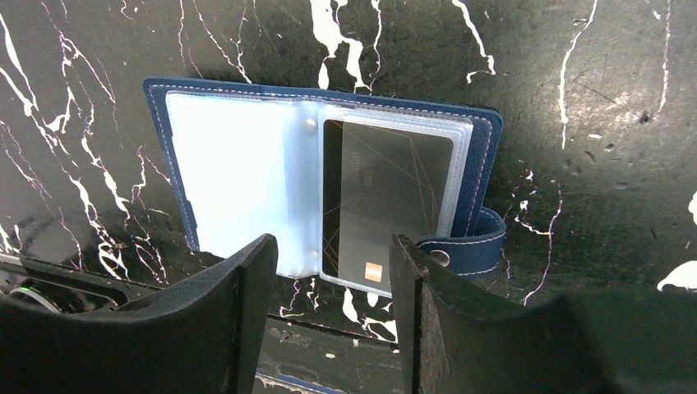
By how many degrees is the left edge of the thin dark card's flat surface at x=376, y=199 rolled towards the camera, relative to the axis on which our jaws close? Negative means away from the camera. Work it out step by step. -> Normal (right, down, forward): (-0.31, 0.45, -0.84)
Line between the fingertips: (1.00, -0.01, 0.01)
Result: -19
